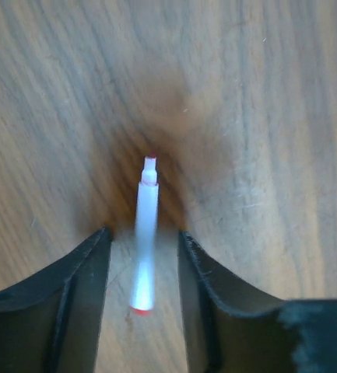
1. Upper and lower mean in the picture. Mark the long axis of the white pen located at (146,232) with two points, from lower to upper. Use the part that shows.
(142,315) and (150,154)
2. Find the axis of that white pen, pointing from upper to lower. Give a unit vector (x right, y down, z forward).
[-0.07, 0.96, 0.29]
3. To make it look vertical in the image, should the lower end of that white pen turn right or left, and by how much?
turn it 3 degrees right
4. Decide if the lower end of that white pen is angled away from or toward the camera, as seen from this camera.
away from the camera
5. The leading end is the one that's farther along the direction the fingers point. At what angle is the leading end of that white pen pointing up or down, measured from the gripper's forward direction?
59 degrees up
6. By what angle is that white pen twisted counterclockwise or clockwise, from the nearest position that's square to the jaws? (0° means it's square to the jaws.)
3 degrees clockwise
